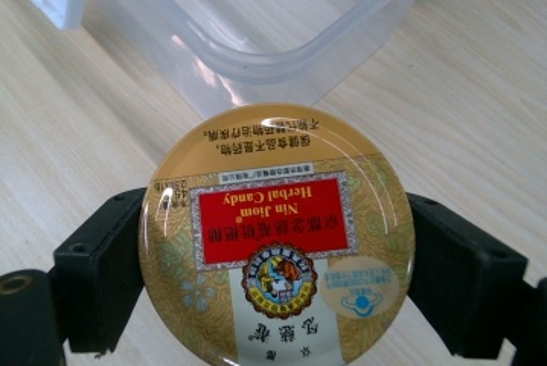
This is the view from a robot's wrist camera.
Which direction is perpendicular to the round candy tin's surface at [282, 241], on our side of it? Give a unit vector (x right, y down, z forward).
x=0.08, y=-0.13, z=-0.99

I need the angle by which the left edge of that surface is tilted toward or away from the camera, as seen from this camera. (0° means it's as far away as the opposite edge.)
toward by 6 deg

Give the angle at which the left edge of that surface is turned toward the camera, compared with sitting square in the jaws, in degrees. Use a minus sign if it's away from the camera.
-2

